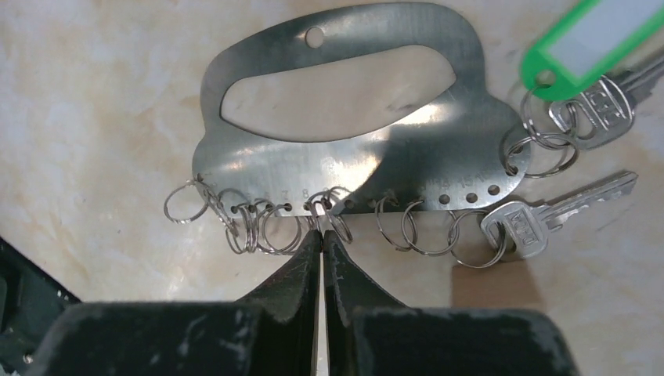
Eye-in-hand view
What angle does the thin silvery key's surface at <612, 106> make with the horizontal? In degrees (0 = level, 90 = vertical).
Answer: 0 degrees
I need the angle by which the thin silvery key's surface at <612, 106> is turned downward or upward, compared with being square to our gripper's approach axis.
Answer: Up by 32 degrees
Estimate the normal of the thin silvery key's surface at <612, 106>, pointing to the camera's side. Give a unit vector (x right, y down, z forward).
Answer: (-0.30, 0.28, -0.91)
